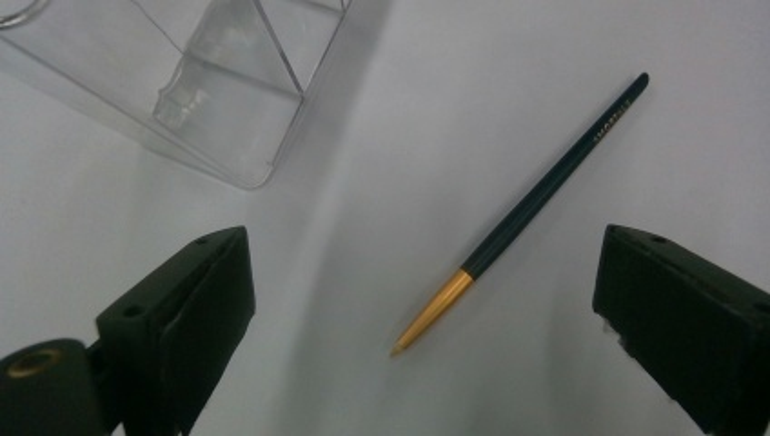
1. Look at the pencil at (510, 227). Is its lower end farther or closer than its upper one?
Closer
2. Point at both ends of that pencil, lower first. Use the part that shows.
(391, 355) and (648, 75)
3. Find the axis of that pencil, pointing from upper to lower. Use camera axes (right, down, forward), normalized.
x=-0.70, y=0.70, z=-0.14
